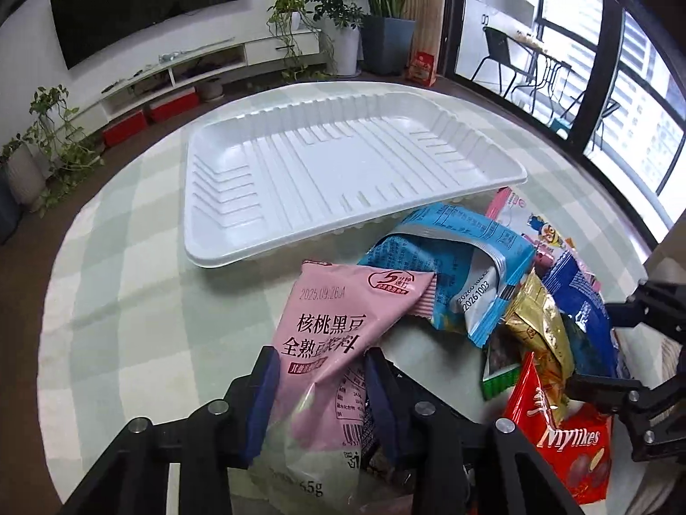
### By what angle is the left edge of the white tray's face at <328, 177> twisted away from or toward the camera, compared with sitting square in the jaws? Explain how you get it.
Normal (right, down, forward): x=0.03, y=-0.60, z=-0.80
Line between the fingertips: x=1.00, y=0.01, z=0.09
Result: 3 deg away from the camera

